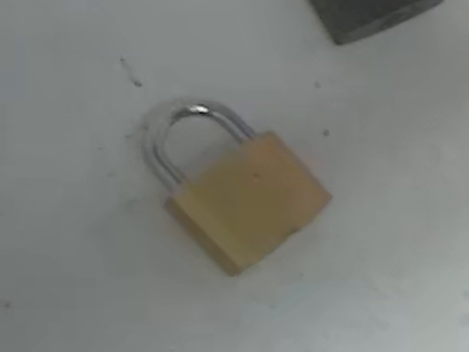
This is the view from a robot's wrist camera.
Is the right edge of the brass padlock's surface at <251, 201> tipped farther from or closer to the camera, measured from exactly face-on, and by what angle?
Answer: Farther by 10°.
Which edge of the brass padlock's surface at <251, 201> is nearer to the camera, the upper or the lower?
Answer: Lower.
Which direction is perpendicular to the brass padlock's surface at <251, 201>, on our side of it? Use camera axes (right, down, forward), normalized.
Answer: x=0.17, y=-0.23, z=-0.96
